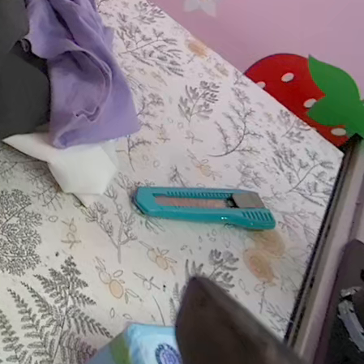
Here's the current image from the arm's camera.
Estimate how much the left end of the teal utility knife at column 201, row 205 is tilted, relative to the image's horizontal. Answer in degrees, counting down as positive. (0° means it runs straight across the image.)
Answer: -5
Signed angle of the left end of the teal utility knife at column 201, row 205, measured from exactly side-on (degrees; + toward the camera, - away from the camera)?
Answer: 44
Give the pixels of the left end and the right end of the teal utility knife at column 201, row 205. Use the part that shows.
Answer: column 134, row 199 and column 274, row 211
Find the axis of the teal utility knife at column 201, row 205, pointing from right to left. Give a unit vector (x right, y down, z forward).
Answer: (-0.74, -0.02, -0.68)
